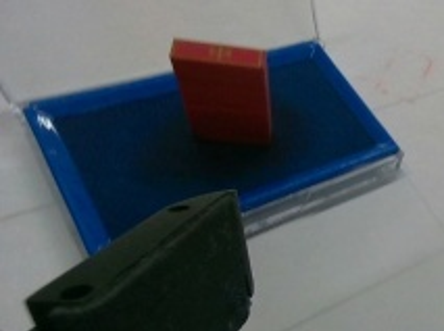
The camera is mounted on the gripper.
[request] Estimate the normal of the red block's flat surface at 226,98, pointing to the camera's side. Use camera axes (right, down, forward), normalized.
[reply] x=-0.22, y=0.76, z=-0.62
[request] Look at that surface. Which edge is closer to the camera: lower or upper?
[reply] Upper.
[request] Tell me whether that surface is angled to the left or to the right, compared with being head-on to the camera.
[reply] Left.
